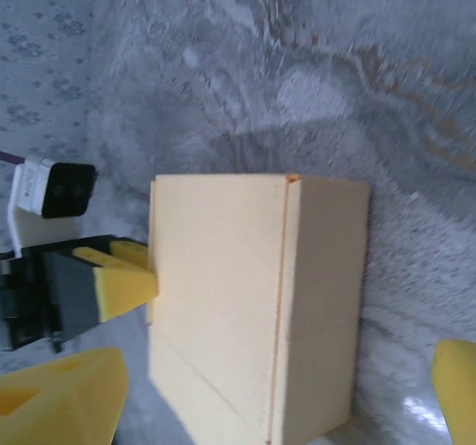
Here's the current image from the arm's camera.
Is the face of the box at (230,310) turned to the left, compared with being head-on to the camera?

yes

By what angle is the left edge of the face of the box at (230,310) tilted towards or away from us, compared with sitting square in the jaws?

53 degrees away from us

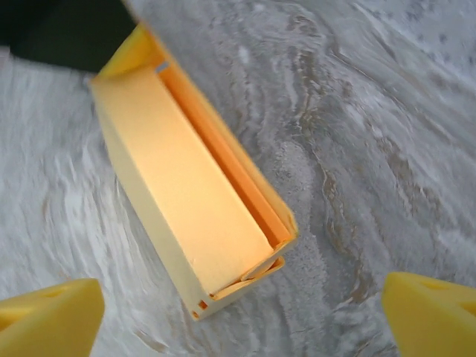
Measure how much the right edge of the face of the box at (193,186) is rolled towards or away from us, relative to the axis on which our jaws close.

7 degrees away from us

